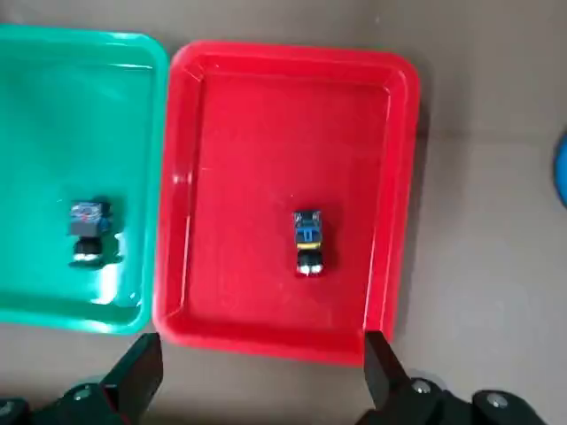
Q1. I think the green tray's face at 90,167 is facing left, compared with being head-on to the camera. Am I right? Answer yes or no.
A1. yes

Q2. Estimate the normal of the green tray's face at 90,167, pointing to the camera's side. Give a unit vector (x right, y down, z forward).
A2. [-0.07, 0.05, -1.00]

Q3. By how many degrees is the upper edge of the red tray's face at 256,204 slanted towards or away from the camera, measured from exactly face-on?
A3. towards by 1°

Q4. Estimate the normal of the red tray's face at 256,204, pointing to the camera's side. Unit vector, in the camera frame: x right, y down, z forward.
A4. [-0.06, 0.05, -1.00]

